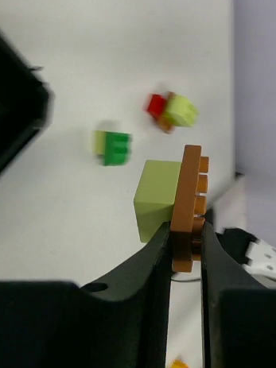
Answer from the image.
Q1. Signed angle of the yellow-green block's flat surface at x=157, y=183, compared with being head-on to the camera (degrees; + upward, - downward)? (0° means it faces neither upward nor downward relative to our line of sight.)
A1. 47

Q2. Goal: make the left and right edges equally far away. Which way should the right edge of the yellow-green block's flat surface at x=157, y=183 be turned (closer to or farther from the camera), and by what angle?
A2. turn it farther from the camera by 9 deg

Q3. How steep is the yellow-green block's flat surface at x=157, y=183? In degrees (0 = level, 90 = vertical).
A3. 79 deg

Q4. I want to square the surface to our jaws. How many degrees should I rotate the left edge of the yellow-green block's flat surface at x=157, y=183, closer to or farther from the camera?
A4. turn it closer to the camera by 1 deg

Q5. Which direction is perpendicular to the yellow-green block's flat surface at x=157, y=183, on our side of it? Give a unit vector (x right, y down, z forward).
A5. [-0.15, -0.73, -0.67]

